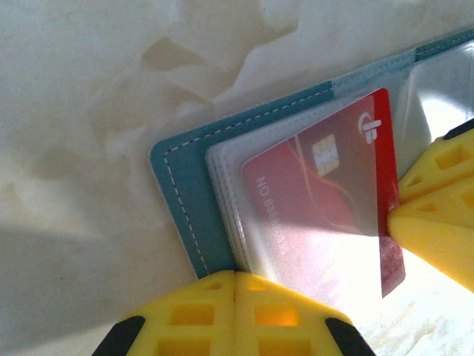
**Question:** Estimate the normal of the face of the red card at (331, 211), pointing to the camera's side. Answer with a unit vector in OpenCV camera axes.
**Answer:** (0.46, 0.25, -0.85)

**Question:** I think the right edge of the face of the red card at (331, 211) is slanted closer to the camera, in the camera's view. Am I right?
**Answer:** No.

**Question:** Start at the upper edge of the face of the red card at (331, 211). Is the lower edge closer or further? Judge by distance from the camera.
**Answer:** Further.

